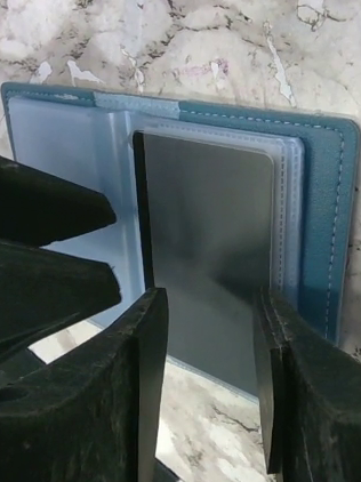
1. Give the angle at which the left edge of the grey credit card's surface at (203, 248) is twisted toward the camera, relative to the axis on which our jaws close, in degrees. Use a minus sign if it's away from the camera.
-34
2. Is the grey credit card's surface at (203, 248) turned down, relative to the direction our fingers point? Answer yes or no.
No.
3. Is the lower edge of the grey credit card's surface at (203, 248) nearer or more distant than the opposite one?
More distant.
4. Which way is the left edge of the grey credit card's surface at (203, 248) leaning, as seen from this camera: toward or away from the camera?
Away from the camera.
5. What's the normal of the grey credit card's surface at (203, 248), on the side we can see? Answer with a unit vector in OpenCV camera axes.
x=-0.62, y=0.37, z=-0.69
